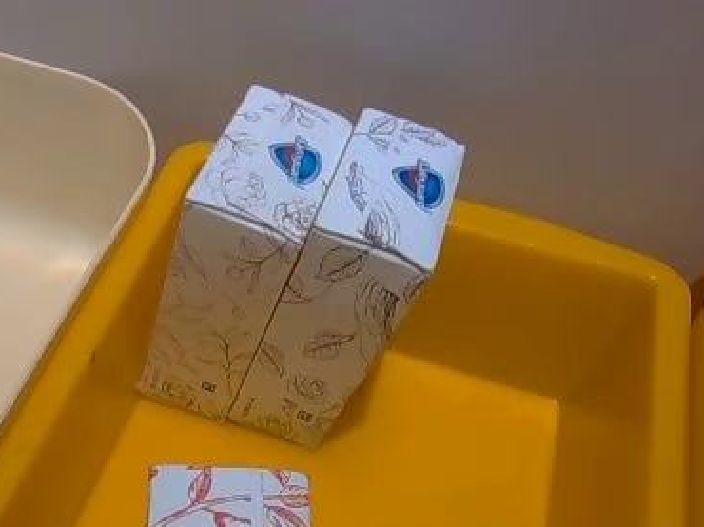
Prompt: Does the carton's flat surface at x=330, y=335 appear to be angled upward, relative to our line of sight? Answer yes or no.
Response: No.

